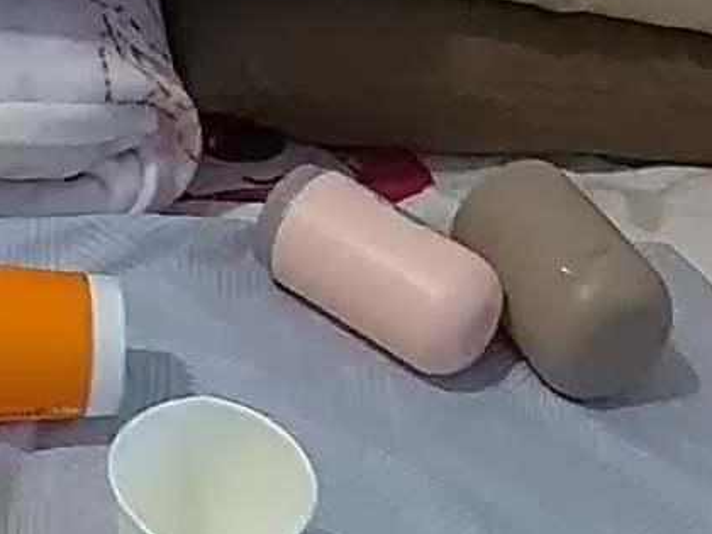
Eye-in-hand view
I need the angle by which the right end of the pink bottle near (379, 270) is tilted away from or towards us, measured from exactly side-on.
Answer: towards us by 18 degrees
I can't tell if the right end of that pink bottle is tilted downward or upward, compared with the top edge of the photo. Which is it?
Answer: downward
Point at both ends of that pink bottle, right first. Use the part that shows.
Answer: (491, 341) and (266, 202)
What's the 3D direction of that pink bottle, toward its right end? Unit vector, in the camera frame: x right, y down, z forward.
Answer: (0.81, 0.49, -0.32)
